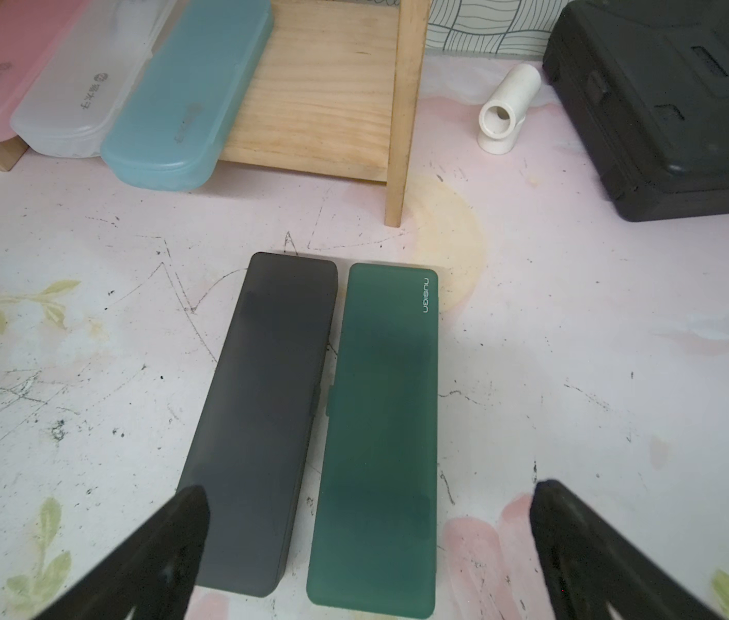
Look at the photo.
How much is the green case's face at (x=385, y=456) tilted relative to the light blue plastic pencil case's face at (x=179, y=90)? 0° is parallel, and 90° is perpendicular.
1 degree
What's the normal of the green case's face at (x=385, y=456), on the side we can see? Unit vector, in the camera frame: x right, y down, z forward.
[-0.01, -0.44, -0.90]
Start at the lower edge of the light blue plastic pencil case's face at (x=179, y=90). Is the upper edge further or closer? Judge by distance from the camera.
Further
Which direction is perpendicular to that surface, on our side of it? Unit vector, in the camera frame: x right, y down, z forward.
[-0.01, -0.44, -0.90]
